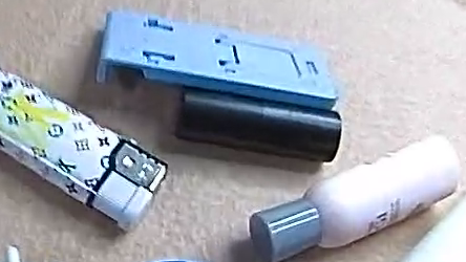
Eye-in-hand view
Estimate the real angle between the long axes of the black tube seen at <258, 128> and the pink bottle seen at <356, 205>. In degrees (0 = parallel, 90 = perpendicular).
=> 30°.
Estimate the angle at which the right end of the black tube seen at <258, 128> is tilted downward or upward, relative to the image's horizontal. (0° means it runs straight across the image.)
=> Downward by 12°.
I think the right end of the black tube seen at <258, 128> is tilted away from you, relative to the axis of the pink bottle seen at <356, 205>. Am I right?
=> No.
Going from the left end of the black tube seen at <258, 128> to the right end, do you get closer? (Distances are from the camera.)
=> No.
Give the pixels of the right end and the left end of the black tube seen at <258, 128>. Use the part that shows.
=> <340, 145> and <176, 110>
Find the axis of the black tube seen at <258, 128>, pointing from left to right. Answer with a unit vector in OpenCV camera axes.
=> (0.96, 0.20, 0.18)
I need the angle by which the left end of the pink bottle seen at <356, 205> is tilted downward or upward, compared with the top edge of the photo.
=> Downward by 23°.
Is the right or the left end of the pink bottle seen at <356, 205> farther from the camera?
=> The right end.
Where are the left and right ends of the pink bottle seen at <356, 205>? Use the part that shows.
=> <251, 247> and <457, 159>
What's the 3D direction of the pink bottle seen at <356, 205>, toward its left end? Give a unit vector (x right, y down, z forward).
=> (-0.89, 0.29, -0.34)
